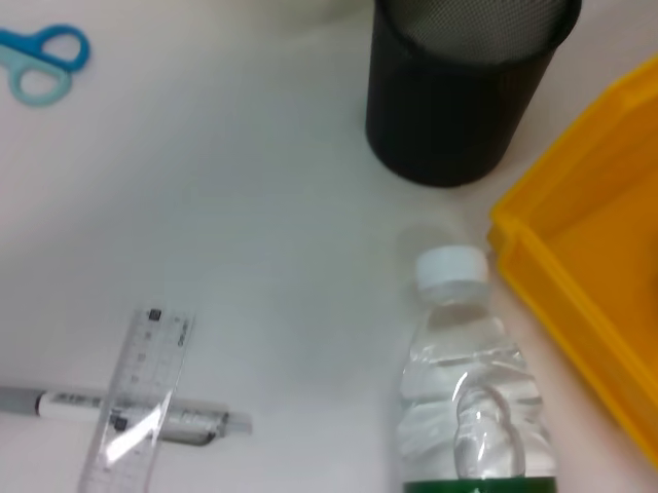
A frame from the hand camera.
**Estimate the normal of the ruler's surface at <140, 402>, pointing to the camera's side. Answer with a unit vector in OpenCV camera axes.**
[0.00, -0.37, -0.93]

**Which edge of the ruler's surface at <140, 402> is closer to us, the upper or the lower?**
The lower edge.

